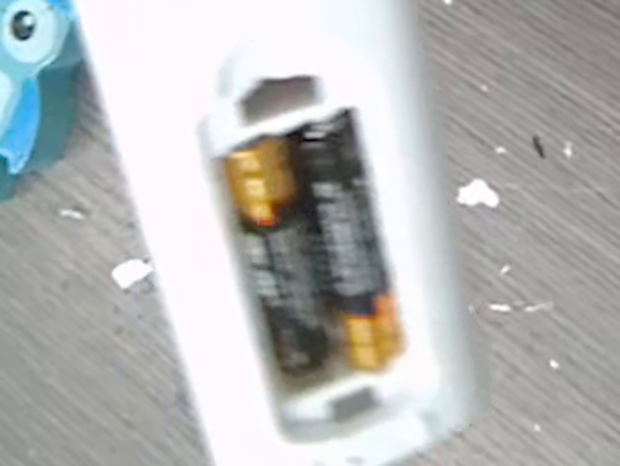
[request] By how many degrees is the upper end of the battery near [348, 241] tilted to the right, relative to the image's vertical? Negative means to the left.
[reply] -12
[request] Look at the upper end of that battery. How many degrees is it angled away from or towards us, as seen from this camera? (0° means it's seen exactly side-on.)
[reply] 35° towards.
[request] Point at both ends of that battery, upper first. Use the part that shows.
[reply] [321, 118] and [375, 370]
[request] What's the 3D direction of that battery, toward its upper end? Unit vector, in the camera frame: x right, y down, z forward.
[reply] x=-0.22, y=-0.81, z=-0.55
